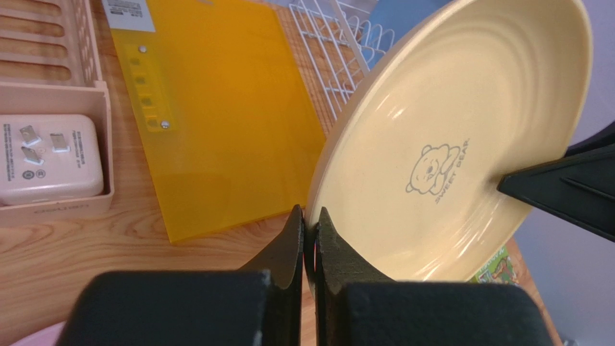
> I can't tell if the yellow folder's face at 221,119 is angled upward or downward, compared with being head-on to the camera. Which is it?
Up
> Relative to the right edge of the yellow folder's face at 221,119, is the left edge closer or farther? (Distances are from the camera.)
Closer
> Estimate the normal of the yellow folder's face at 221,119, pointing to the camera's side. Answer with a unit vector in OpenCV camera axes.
x=0.61, y=-0.37, z=-0.70
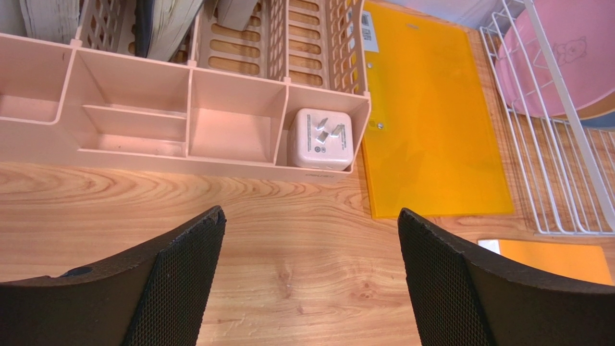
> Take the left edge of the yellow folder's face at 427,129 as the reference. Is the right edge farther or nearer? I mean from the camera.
Farther
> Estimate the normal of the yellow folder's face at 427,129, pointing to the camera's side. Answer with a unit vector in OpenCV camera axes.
x=0.38, y=-0.29, z=-0.88
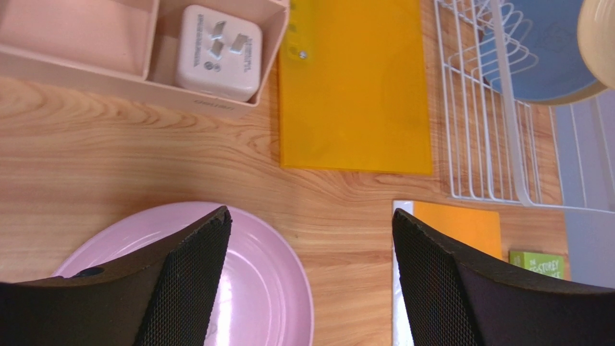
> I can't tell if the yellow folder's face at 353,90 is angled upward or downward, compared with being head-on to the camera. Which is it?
Up
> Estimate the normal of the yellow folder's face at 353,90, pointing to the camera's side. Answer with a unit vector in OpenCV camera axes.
x=0.58, y=-0.10, z=-0.81
